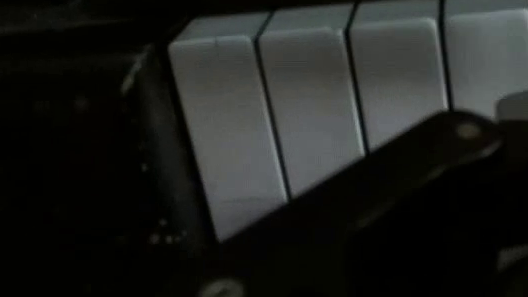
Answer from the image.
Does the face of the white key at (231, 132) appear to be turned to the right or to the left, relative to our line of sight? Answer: left
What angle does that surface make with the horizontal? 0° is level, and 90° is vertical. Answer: 2°
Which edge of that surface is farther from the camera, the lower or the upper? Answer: lower
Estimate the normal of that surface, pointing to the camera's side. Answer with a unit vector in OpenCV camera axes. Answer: x=-0.22, y=0.51, z=-0.83
